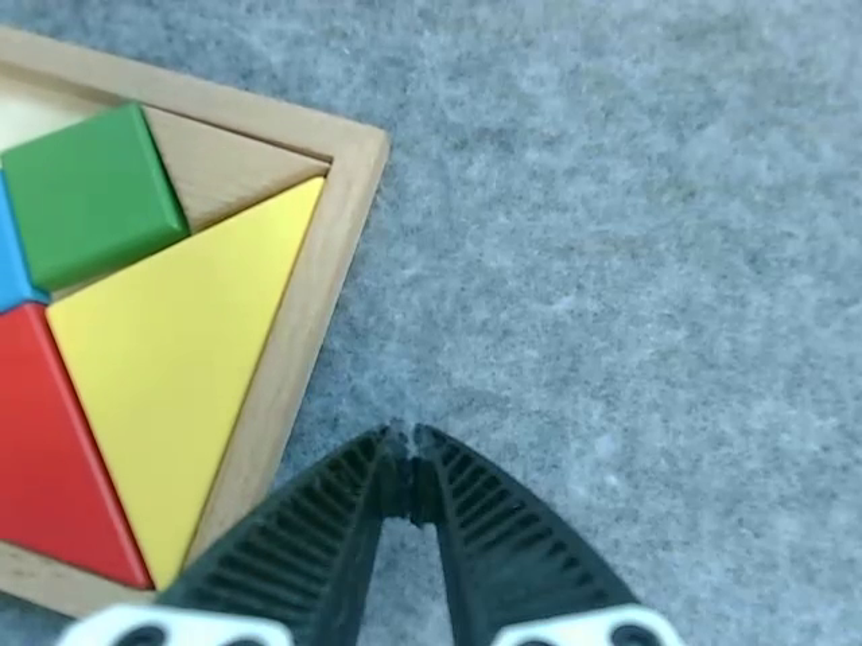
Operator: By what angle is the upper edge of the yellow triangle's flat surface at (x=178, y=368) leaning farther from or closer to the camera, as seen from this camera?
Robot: 8° farther from the camera
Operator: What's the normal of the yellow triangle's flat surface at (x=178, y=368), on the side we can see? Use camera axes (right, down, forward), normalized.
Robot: [-0.02, -0.19, -0.98]
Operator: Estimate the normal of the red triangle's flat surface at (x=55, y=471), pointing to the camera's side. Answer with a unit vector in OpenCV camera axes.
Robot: [-0.06, -0.16, -0.98]
